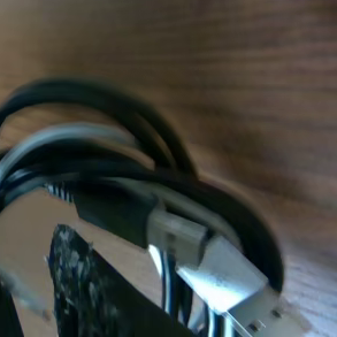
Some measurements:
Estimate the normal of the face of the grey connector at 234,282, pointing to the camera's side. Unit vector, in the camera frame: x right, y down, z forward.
x=0.12, y=-0.18, z=-0.98
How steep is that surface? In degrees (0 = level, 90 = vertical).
37°
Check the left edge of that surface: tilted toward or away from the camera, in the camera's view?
Toward the camera
